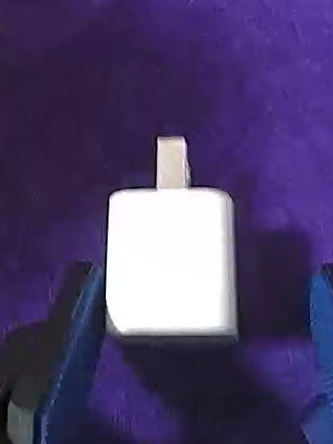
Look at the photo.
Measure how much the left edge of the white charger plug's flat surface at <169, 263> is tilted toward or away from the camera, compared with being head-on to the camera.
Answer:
away by 6 degrees
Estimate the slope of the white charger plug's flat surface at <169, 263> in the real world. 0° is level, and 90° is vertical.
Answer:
1 degree
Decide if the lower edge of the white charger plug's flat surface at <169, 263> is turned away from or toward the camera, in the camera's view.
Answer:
toward
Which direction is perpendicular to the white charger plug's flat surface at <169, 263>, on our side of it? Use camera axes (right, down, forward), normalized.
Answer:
x=-0.11, y=-0.31, z=-0.95
